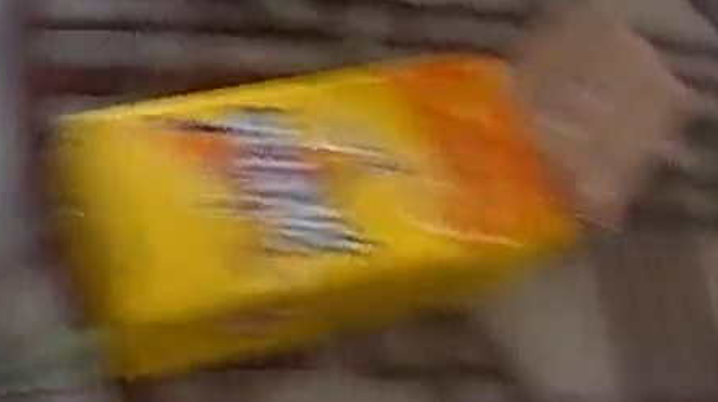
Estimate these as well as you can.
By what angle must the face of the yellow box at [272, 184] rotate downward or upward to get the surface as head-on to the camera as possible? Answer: Turn it down by 32°.
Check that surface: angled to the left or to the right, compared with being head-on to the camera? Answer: Right.
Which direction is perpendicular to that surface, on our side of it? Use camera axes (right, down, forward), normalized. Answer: x=0.39, y=-0.49, z=-0.78
